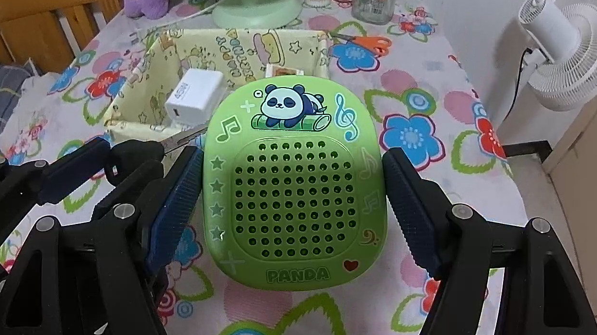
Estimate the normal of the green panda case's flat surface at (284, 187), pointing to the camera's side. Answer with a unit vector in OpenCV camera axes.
[0.03, -0.22, -0.98]
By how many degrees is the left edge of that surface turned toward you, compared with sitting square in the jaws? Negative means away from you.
1
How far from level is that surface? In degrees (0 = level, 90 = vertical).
20°
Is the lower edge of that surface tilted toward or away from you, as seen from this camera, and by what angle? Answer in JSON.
{"direction": "toward", "degrees": 8}
